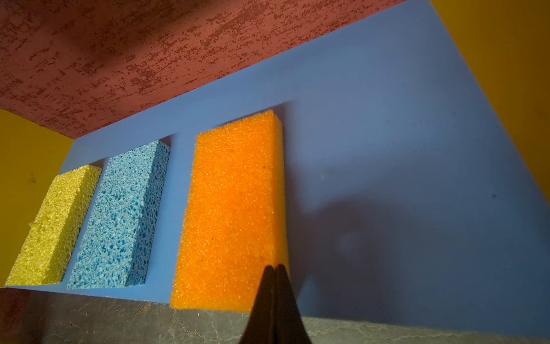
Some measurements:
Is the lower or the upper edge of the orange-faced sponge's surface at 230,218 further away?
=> upper
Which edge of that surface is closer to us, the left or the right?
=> right
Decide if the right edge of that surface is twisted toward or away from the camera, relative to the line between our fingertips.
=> toward
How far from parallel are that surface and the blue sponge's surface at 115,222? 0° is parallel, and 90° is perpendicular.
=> 1 deg
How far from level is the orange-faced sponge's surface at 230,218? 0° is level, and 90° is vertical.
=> 1 deg
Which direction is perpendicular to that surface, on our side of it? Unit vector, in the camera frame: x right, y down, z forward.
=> (-0.39, -0.38, -0.84)
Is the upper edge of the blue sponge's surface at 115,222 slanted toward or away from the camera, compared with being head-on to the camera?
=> away
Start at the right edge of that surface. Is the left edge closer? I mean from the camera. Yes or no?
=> no
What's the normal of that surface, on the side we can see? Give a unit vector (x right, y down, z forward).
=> (-0.38, -0.36, -0.85)
